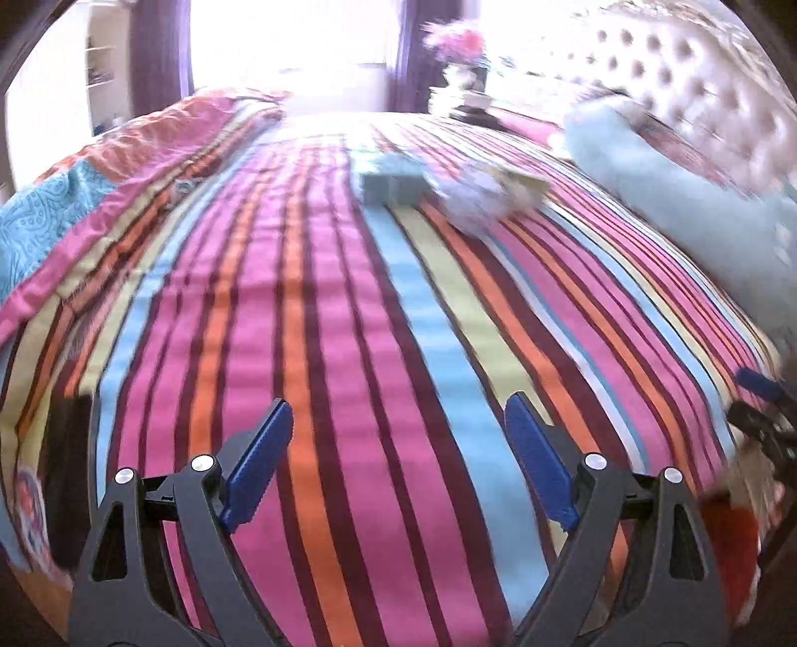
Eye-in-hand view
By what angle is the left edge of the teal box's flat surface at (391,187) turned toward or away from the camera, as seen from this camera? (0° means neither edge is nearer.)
0 degrees.

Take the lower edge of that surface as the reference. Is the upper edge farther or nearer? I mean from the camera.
Nearer.

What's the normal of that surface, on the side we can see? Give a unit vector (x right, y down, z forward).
[0.01, 0.69, -0.72]

